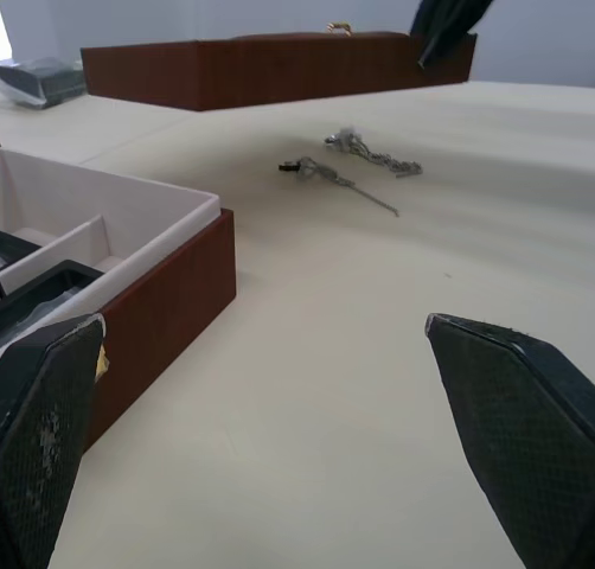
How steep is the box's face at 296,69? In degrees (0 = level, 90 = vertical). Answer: 88°.
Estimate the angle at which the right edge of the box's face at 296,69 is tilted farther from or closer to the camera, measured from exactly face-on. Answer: 41° farther.
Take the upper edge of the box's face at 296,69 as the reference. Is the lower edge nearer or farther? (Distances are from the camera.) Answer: Farther.
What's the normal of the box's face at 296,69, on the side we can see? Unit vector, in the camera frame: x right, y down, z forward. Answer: (0.65, 0.43, -0.63)
